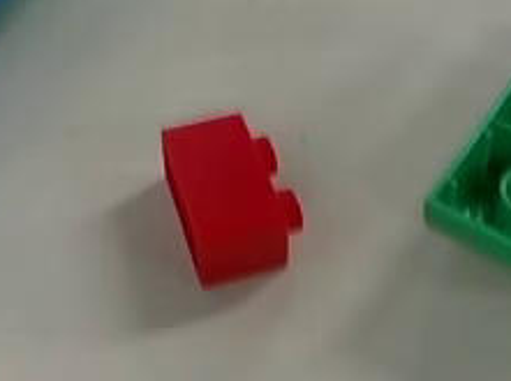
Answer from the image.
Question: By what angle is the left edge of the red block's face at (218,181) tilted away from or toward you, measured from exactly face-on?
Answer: 5° away from me

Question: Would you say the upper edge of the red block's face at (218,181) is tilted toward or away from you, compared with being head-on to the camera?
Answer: away from me

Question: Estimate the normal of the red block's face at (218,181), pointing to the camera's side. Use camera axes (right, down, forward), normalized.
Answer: (-0.04, -0.54, -0.84)

